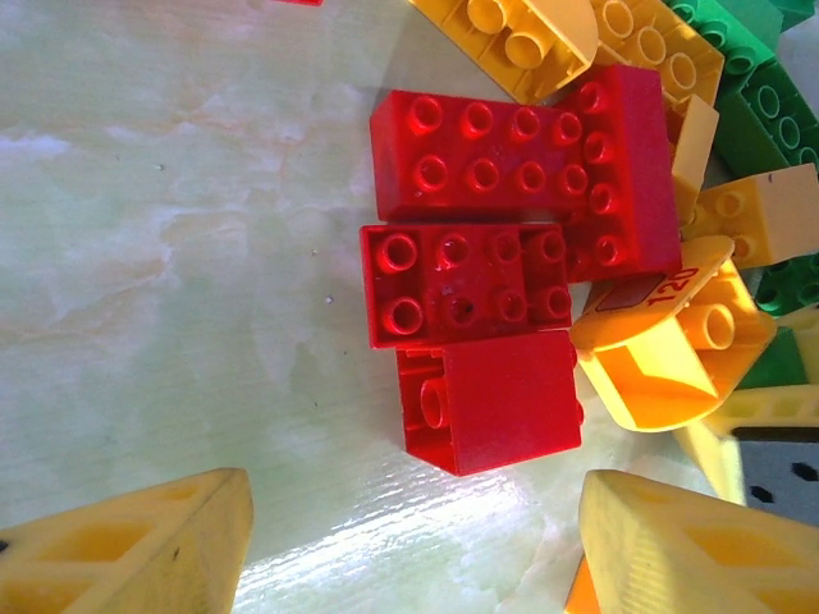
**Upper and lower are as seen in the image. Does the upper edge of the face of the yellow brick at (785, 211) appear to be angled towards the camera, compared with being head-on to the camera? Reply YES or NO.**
NO

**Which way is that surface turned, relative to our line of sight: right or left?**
right

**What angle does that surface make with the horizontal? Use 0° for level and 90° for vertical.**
8°

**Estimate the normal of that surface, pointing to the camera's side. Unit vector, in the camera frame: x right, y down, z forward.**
(0.26, -0.08, -0.96)

